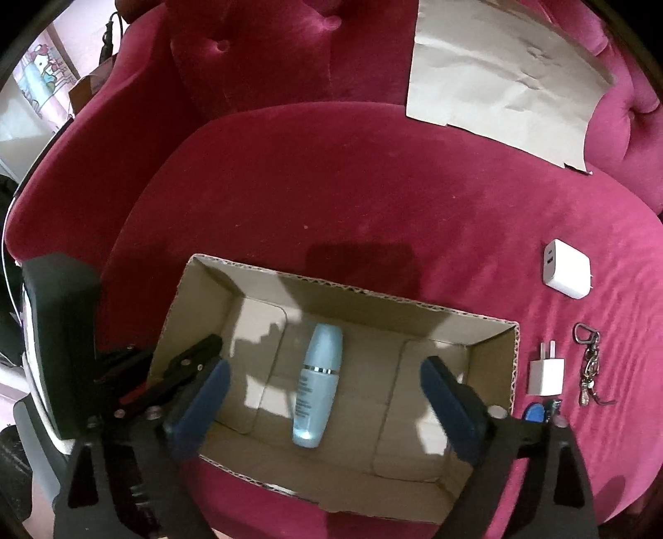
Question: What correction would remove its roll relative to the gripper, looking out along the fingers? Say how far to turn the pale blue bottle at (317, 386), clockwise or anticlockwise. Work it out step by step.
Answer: Ends: upper (329, 324); lower (304, 447)
Axis, lower to upper (right, down, forward): [0.19, -0.90, 0.38]
Fingers: [-0.01, -0.19, 0.98]
Result: Turn it 13° anticlockwise.

